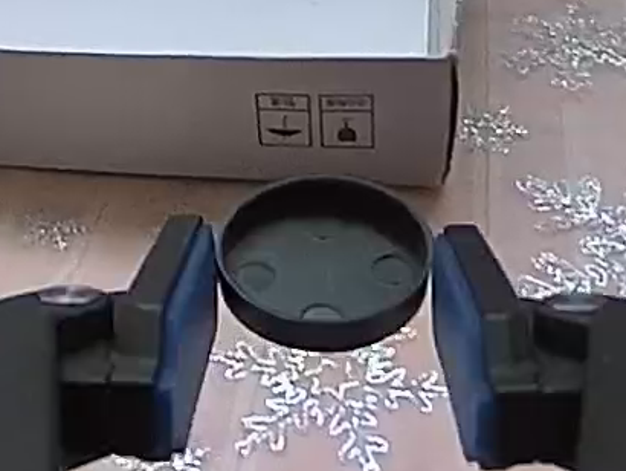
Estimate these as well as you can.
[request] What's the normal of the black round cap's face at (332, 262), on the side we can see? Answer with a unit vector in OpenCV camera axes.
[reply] [-0.06, -0.68, -0.73]
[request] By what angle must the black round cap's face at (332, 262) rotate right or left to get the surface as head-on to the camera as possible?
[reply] turn it right by 4°
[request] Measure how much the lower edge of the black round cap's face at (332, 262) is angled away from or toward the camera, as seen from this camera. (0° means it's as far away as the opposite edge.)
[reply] toward by 42°
